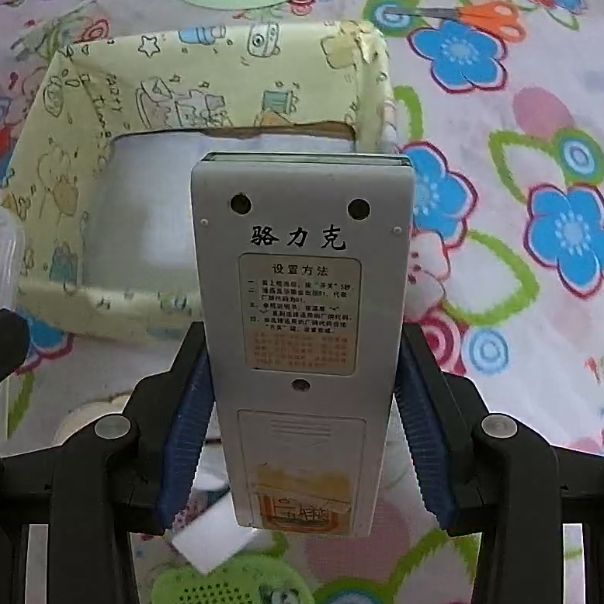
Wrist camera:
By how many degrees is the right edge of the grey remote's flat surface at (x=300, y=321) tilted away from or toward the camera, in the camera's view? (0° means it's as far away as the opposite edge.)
7 degrees toward.
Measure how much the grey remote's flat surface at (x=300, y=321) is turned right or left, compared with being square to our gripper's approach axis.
6 degrees left.
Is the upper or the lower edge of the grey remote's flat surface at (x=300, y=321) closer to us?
Upper.
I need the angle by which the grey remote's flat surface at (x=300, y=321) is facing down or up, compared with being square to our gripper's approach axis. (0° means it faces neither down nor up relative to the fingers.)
3 degrees down.
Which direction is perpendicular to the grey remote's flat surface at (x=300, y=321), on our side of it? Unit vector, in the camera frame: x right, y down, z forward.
x=-0.10, y=0.47, z=-0.88
